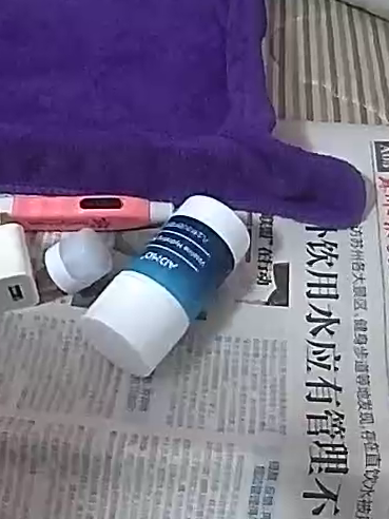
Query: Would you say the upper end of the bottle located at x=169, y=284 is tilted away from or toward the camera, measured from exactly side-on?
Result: away from the camera
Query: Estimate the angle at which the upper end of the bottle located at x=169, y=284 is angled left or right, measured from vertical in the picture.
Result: right by 39 degrees
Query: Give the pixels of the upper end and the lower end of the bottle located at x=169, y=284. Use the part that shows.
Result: x=230, y=208 and x=107, y=359
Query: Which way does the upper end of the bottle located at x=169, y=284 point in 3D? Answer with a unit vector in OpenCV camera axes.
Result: (0.55, -0.69, 0.46)
